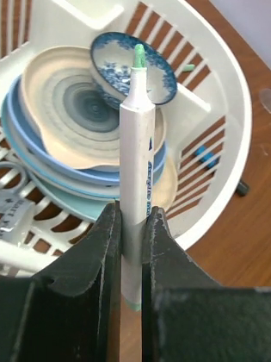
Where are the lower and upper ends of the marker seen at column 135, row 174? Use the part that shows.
column 130, row 309 and column 141, row 44
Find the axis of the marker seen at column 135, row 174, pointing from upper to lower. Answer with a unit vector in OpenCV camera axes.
[-0.04, 0.92, 0.40]
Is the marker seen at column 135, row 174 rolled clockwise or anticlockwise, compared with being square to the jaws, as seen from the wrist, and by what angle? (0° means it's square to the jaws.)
clockwise by 3 degrees
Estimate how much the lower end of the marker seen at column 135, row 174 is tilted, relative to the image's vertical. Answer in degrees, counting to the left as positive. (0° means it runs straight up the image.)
2
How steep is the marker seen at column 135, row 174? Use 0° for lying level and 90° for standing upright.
48 degrees
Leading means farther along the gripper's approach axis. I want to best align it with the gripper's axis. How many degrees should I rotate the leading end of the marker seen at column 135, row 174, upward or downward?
turn it down by 61 degrees
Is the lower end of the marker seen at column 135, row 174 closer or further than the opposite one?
further
